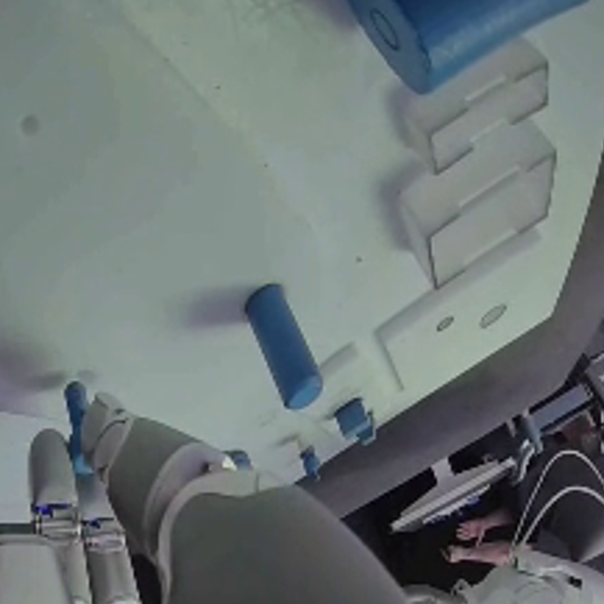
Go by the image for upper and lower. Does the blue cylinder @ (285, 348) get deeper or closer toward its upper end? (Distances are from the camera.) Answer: Deeper.
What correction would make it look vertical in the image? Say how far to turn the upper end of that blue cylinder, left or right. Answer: Turn it right by 25°.
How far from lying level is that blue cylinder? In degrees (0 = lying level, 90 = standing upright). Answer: 88°.
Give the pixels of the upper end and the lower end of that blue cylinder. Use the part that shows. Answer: (258, 292) and (310, 404)
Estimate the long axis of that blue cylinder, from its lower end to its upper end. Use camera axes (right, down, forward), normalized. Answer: [-0.45, -0.71, 0.54]
